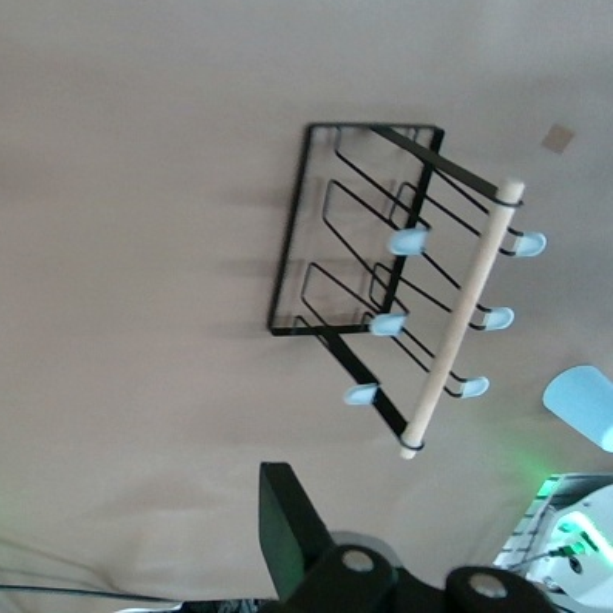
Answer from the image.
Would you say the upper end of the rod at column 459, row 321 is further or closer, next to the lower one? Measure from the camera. closer
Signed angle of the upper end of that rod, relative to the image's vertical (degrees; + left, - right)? -22
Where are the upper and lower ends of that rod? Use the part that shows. column 515, row 180 and column 404, row 458
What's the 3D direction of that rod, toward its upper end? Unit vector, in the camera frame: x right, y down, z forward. x=0.19, y=-0.81, z=-0.55
